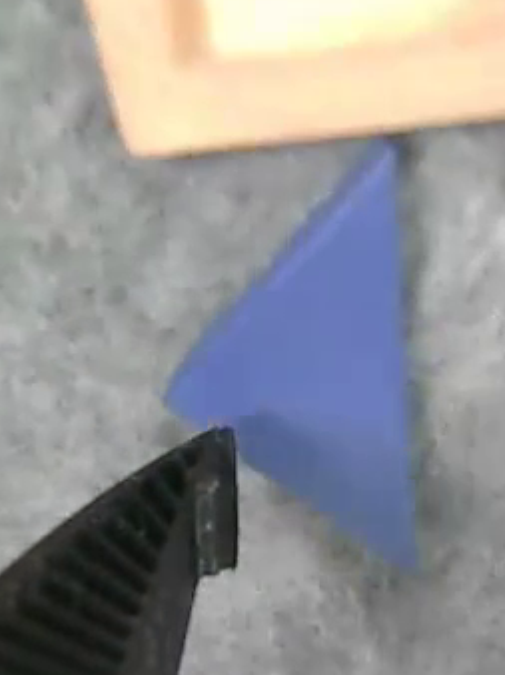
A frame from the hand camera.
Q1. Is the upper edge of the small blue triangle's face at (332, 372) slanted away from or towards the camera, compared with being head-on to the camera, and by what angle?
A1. Towards the camera by 28°

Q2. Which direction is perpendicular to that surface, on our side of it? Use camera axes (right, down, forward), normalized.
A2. x=-0.13, y=0.44, z=-0.89

